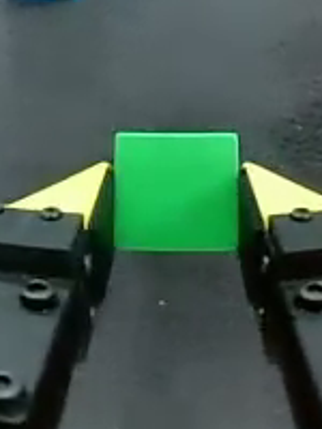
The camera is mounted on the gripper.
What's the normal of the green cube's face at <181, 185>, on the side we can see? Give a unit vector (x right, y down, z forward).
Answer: [-0.04, 0.00, -1.00]
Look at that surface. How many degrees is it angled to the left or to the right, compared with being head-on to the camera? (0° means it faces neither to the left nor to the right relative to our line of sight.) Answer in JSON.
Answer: {"direction": "none", "degrees": 0}
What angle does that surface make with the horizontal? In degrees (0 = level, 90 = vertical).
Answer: 2 deg
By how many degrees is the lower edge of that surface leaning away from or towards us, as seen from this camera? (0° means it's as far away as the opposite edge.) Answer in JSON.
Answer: {"direction": "towards", "degrees": 3}
